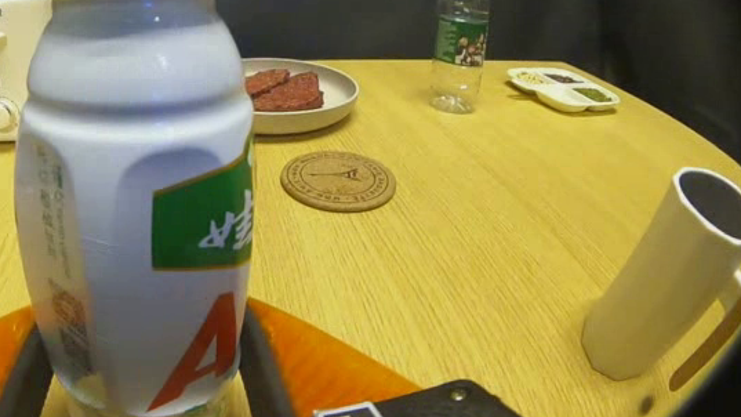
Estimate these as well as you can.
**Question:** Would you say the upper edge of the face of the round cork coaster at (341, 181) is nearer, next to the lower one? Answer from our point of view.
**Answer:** no

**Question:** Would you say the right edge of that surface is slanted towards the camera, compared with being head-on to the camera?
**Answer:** no

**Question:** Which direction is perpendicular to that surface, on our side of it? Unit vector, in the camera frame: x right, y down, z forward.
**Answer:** (0.14, -0.78, -0.60)

